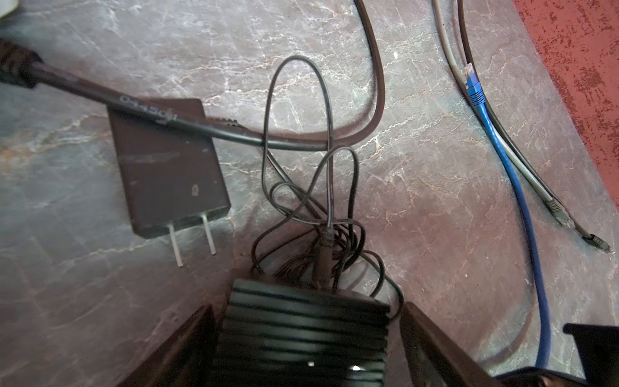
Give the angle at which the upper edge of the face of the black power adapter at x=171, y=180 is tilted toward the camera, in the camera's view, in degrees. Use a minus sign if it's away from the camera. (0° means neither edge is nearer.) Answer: -18
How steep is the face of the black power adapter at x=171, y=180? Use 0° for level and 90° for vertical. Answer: 0 degrees.
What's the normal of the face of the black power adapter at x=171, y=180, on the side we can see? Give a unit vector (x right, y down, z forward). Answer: x=0.42, y=-0.27, z=-0.87
